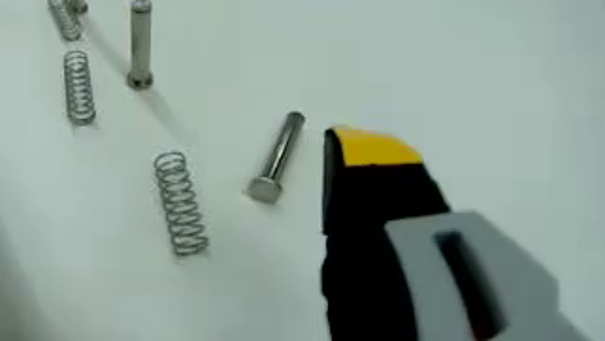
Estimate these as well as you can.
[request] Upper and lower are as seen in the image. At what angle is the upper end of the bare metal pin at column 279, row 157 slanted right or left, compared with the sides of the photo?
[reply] Right by 23°
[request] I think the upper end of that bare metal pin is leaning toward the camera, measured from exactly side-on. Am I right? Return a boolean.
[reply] False
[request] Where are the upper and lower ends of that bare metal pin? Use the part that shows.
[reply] column 296, row 112 and column 259, row 201
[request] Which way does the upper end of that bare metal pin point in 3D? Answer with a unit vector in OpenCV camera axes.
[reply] x=0.21, y=-0.70, z=0.68
